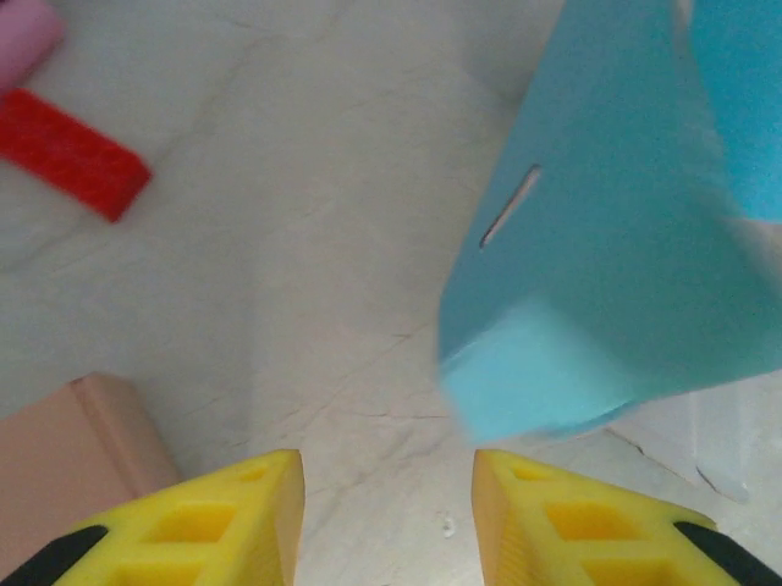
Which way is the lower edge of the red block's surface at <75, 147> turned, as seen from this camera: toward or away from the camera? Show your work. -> Normal (right, down, forward): [0.27, -0.23, -0.93]
Result: toward the camera
